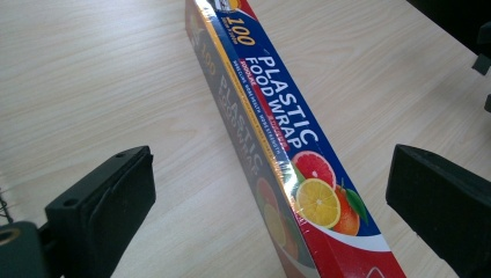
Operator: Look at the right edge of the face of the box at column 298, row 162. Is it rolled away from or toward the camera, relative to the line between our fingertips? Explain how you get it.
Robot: Normal (right, down, forward): (0.19, -0.48, -0.86)
Line between the fingertips: (1.00, 0.00, 0.00)
Result: Away
